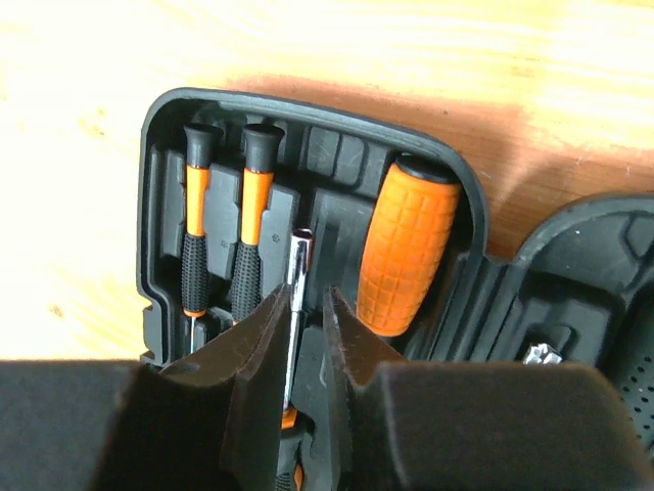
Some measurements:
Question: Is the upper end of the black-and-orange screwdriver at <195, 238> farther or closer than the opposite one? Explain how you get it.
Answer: Ends: upper <198, 123>; lower <193, 352>
Axis, lower to upper (right, down, forward): [0.17, -0.88, -0.45]
Result: closer

